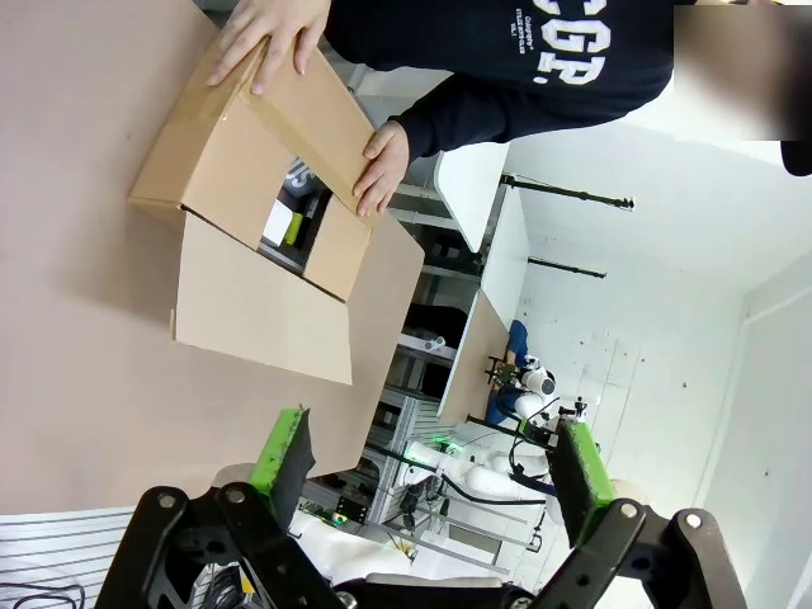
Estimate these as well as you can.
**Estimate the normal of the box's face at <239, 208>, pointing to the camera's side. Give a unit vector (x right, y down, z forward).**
[0.90, 0.21, -0.38]

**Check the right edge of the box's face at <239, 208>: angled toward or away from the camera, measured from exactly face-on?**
Away.

